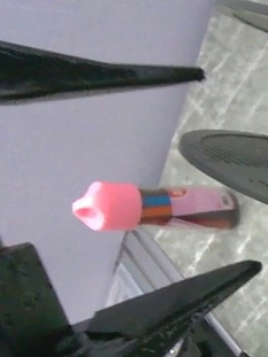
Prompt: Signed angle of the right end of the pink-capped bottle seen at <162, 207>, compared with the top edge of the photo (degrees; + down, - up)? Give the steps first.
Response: Ends: right <238, 208>; left <72, 205>
Result: 1

